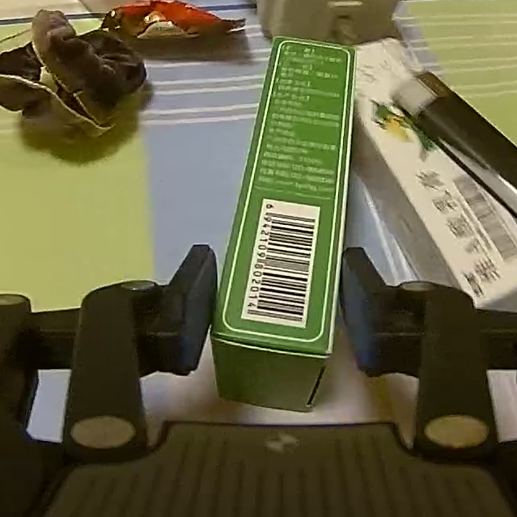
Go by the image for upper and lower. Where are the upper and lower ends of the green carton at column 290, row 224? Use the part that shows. column 317, row 41 and column 262, row 405
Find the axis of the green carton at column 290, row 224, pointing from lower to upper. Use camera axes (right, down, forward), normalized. (0.16, -0.85, 0.51)
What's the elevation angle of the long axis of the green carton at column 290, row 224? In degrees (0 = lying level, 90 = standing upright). 5°.
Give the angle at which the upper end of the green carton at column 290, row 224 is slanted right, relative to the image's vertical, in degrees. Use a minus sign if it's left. 9
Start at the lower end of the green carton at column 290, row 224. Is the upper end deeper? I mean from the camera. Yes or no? Yes.
